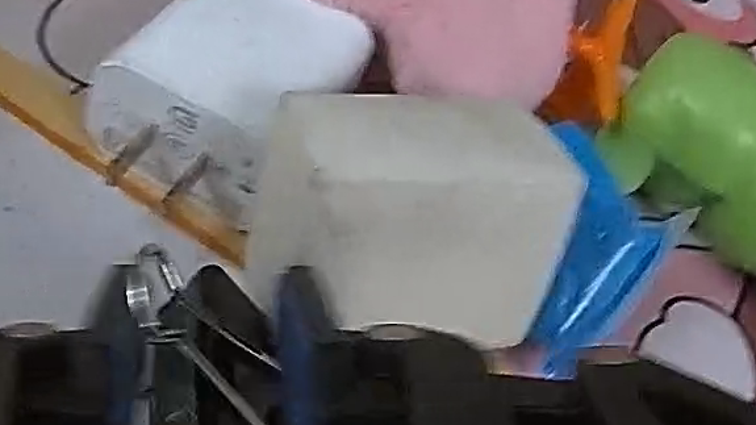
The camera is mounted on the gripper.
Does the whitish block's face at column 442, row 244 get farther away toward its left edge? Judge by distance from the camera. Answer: no
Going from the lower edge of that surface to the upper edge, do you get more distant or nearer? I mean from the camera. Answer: nearer
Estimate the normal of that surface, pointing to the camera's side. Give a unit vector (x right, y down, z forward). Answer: (0.32, 0.51, -0.80)
